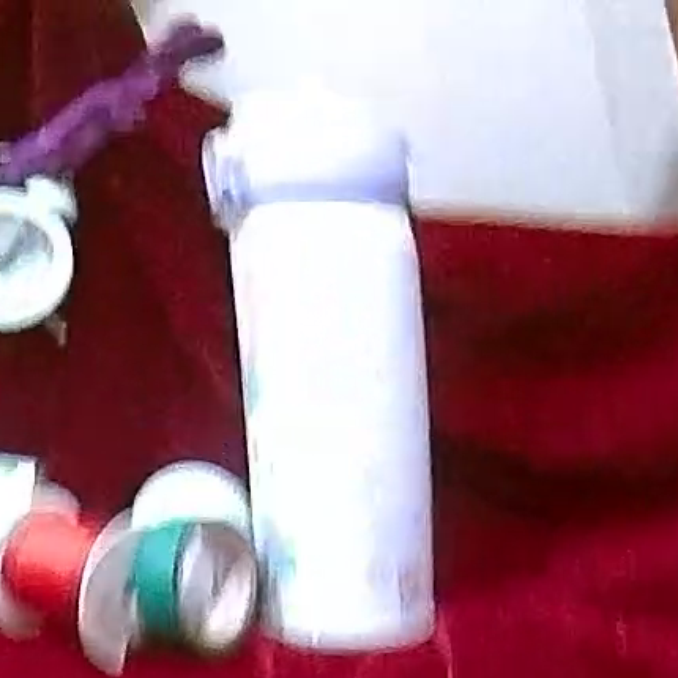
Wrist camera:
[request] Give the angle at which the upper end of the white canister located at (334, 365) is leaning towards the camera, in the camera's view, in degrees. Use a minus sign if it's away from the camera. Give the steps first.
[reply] Ends: upper (298, 88); lower (354, 648)
Axis, lower to upper (right, down, forward): (-0.06, -1.00, -0.01)
Result: 2
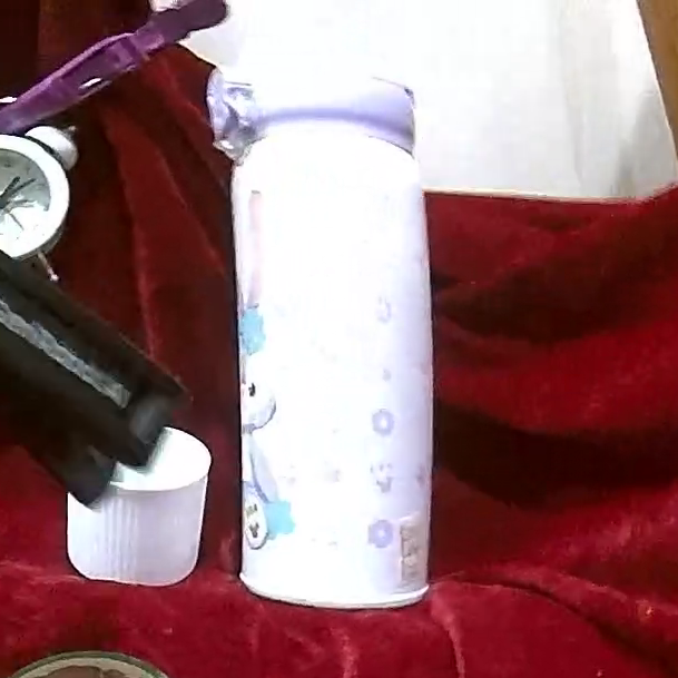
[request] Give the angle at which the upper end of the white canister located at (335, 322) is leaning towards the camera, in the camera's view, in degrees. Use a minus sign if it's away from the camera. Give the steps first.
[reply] Ends: upper (307, 44); lower (337, 607)
Axis, lower to upper (right, down, forward): (-0.01, -1.00, 0.07)
Result: -6
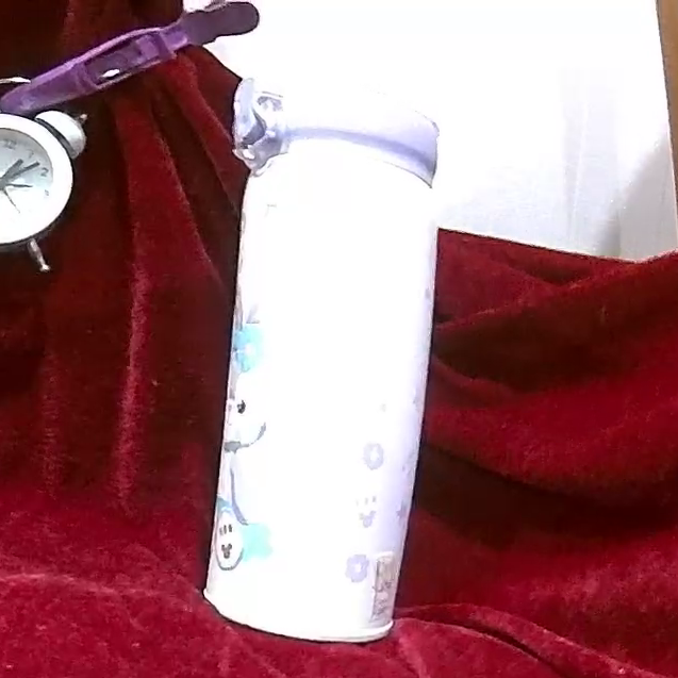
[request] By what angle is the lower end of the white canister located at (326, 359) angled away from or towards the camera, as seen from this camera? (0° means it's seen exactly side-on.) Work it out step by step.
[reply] Ends: lower (295, 637); upper (336, 85)
Axis, upper to lower (right, down, forward): (-0.10, 0.99, -0.11)
Result: 5° towards
